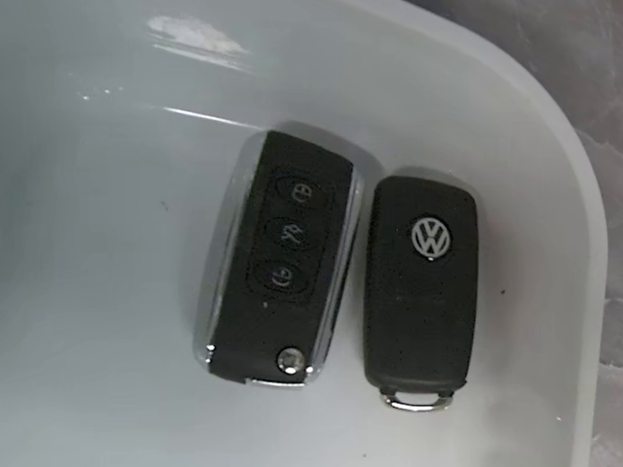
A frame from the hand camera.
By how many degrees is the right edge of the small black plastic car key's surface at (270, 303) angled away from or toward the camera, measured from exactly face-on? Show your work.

Normal (right, down, forward): (0.07, -0.16, -0.98)
Result: 1° away from the camera

